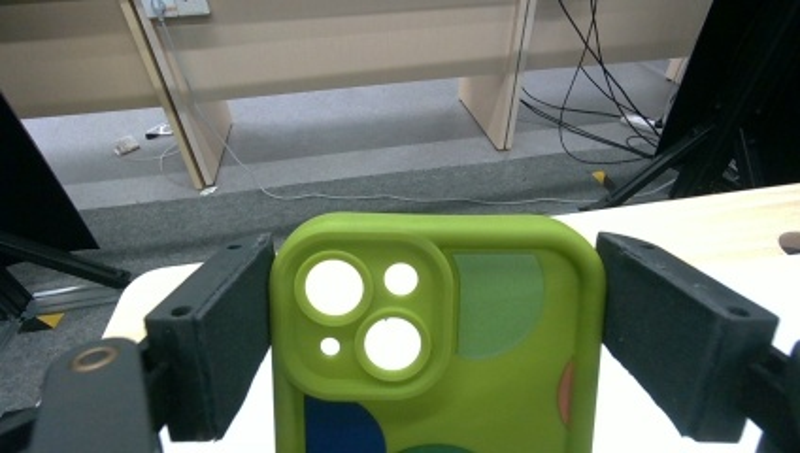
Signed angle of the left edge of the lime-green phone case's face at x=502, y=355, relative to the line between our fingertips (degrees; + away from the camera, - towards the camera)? -1
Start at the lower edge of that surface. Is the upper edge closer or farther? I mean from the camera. Closer.
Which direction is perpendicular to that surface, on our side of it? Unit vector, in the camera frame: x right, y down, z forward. (0.01, 0.14, -0.99)
